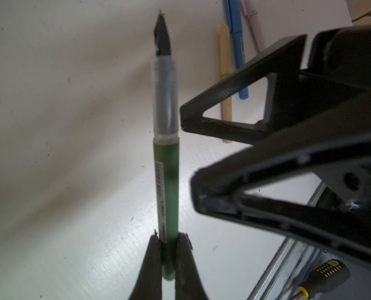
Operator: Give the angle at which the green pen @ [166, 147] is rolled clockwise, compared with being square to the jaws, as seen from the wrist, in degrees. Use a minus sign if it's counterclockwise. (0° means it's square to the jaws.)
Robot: -1
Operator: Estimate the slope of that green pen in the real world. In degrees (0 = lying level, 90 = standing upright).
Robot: 19°.
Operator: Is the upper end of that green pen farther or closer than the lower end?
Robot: Closer.
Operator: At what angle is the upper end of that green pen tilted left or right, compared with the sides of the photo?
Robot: 1° left.
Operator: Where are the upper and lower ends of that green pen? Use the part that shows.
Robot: [165, 11] and [168, 280]
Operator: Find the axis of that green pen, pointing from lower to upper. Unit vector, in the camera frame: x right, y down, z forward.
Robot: (0.02, -0.95, -0.32)
